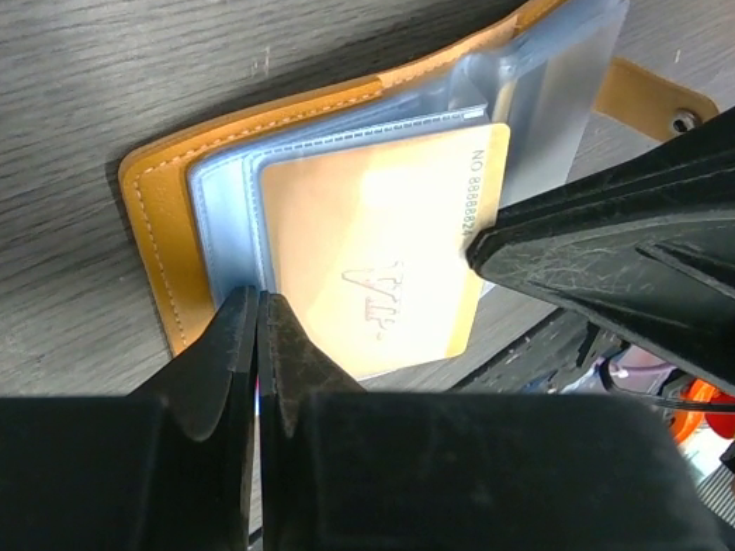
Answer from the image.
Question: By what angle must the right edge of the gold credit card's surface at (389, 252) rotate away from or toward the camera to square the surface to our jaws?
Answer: turn it 11 deg toward the camera

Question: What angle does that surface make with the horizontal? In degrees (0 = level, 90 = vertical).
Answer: 25 deg

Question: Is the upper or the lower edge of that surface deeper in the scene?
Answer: lower

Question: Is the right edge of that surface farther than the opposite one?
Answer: yes

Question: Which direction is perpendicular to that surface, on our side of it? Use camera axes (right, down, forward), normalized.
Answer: (0.31, 0.67, -0.68)

